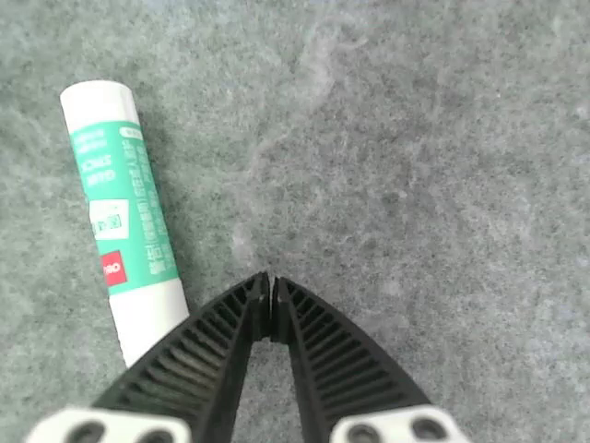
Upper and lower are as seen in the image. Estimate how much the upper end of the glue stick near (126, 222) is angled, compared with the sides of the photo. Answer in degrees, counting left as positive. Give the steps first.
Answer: Ends: upper (90, 81); lower (160, 355)
Result: 14
